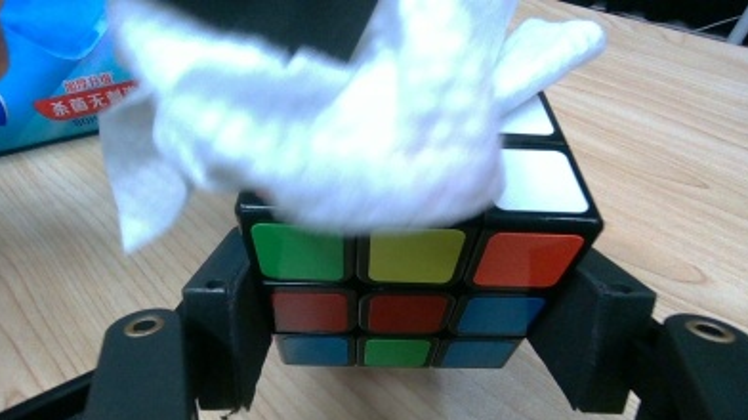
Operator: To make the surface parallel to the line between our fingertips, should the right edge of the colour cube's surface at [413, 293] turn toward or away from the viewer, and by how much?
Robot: turn it away from the viewer by 1 degree
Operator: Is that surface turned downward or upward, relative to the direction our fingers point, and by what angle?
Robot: down by 28 degrees
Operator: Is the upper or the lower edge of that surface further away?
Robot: lower
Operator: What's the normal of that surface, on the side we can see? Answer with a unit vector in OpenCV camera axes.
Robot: x=0.01, y=0.68, z=-0.73
